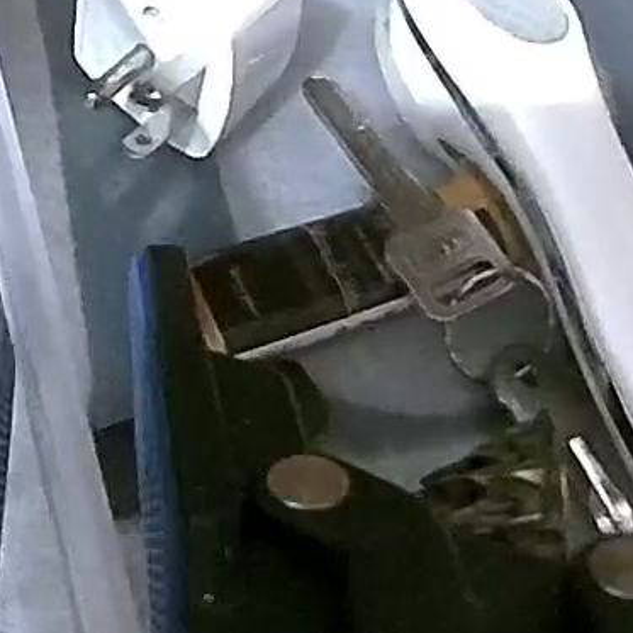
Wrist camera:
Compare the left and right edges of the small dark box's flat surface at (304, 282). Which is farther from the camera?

The right edge

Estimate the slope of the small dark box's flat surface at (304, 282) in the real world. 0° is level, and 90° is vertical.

2 deg

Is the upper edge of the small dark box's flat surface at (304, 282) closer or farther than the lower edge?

Farther

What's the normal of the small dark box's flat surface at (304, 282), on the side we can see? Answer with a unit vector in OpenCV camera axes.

[0.31, -0.44, -0.84]

